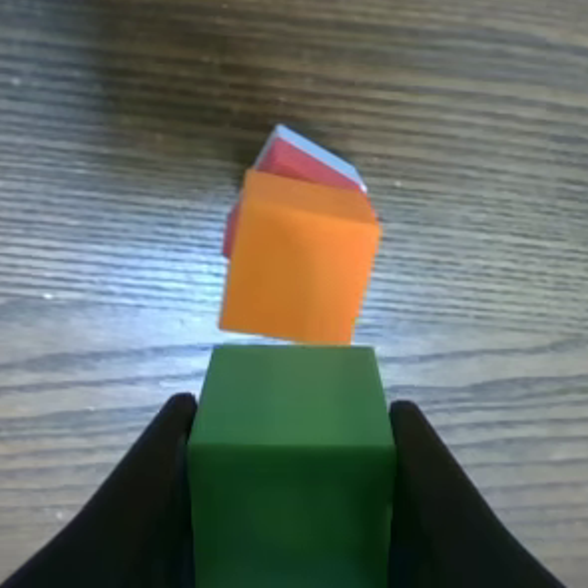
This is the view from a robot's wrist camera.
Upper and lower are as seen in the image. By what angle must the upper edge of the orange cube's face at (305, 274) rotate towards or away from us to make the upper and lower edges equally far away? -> turn it away from us by 19°
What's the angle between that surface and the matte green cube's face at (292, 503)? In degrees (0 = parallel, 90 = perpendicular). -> 3°
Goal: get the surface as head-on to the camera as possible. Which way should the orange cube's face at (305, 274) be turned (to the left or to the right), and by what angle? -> turn it left by 3°
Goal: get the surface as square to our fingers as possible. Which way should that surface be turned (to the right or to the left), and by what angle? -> turn it left by 6°
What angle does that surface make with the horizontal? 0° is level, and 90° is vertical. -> 3°
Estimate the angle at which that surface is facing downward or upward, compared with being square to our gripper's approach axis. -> up by 19°
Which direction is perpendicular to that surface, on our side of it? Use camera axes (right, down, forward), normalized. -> (0.03, 0.35, -0.93)
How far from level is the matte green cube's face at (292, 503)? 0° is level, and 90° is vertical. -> 6°
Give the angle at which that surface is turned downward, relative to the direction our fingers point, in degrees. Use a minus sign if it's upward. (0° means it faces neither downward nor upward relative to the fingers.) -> -21
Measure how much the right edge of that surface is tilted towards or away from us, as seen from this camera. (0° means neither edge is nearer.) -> 0°
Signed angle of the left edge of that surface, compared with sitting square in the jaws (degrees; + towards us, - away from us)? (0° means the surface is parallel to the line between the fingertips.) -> 4
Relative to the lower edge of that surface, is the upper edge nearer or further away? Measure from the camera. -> nearer
